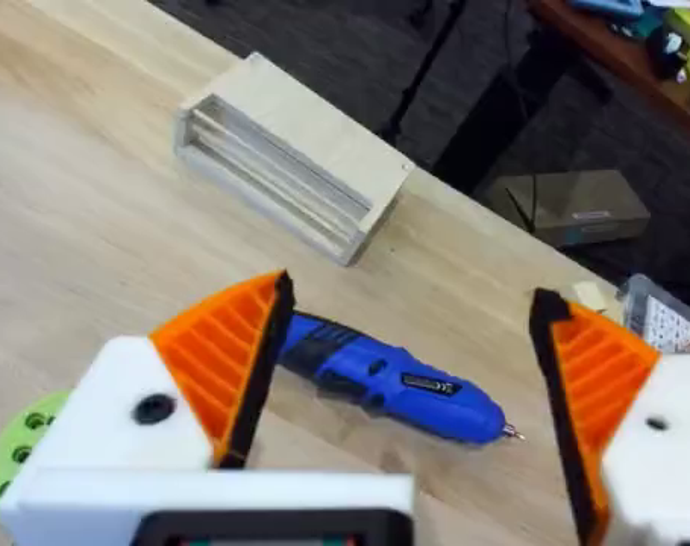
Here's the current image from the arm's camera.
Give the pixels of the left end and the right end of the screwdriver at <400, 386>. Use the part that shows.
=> <284, 335> and <522, 439>
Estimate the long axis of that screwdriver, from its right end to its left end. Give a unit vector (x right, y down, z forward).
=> x=-0.91, y=-0.42, z=-0.04
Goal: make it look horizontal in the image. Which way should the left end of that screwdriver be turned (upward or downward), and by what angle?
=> turn it 24° downward
